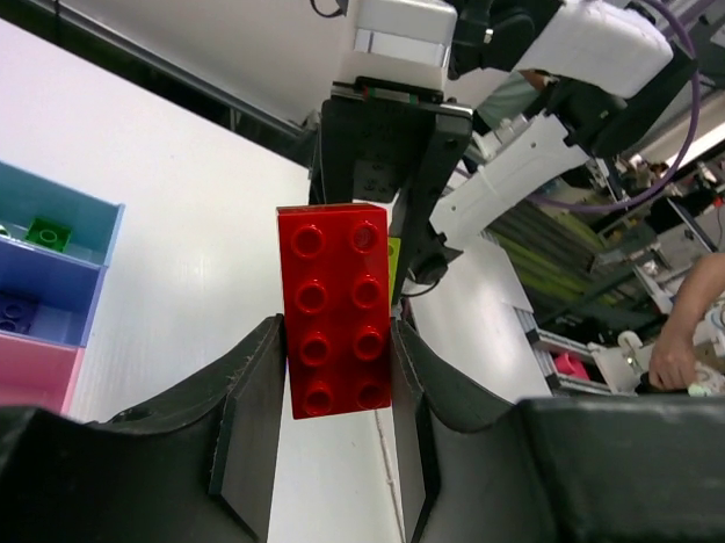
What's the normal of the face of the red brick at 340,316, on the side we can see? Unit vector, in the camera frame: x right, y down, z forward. [0.14, 0.22, -0.97]
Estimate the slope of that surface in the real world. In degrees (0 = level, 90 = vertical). 61 degrees
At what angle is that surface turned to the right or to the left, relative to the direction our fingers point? to the right by 9 degrees
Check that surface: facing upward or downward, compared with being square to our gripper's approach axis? upward
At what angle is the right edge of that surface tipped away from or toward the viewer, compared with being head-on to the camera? away from the viewer by 6 degrees
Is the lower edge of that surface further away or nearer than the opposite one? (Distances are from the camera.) further away
